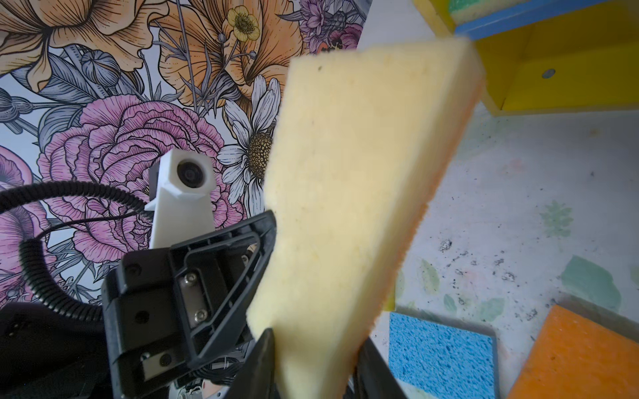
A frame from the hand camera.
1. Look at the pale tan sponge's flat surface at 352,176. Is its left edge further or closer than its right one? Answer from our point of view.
further
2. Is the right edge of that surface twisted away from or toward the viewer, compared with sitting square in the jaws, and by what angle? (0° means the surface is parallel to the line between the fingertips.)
48° toward the viewer
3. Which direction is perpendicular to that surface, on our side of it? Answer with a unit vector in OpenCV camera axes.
[-0.72, -0.05, -0.69]
